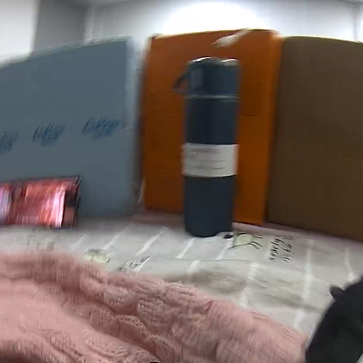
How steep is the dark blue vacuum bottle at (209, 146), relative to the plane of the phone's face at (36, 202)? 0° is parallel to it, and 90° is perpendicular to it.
33 degrees.
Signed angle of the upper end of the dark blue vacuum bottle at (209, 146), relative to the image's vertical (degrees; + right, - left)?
3
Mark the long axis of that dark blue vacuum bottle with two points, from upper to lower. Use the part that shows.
(214, 57) and (205, 236)
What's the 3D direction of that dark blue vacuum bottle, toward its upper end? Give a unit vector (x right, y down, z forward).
(0.01, -0.98, -0.21)
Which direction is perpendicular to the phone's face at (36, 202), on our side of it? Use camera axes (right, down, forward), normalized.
(-0.06, -0.35, -0.93)
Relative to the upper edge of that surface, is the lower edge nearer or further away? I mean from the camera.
Nearer.
